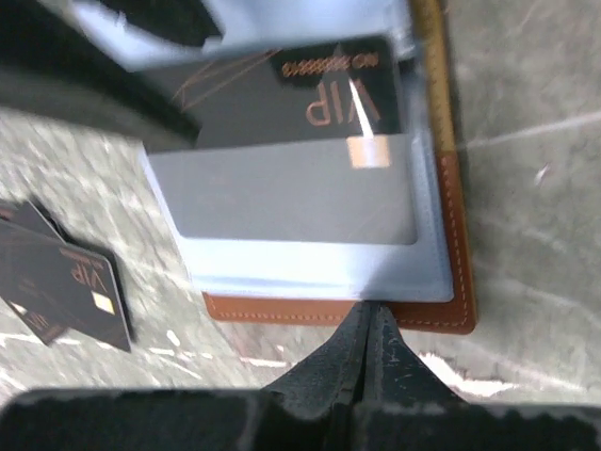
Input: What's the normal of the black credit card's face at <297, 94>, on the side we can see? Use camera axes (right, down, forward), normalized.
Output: [-0.45, 0.40, -0.80]
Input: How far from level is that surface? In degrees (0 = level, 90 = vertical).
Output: 5°
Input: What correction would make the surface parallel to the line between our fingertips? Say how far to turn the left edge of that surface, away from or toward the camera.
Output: turn it toward the camera by 16°
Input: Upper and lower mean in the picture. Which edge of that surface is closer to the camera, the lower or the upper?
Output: the upper edge
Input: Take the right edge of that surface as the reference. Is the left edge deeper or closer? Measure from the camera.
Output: deeper
